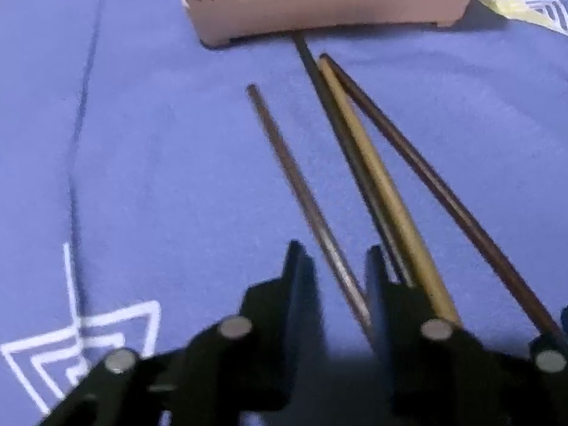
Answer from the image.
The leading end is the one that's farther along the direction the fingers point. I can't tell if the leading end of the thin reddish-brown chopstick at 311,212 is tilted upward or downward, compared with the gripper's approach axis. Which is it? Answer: up
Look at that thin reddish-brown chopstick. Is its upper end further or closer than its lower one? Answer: further
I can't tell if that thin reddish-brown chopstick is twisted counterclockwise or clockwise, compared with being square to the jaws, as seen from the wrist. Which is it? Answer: CCW
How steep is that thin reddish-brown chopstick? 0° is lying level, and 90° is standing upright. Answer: 1°
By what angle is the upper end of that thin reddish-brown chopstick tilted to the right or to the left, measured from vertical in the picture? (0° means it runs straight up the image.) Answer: 26° left
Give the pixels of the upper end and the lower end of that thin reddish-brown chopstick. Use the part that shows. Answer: 250,84 and 376,338
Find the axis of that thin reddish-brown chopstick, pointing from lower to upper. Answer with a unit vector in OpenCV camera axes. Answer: [-0.37, -0.83, 0.42]
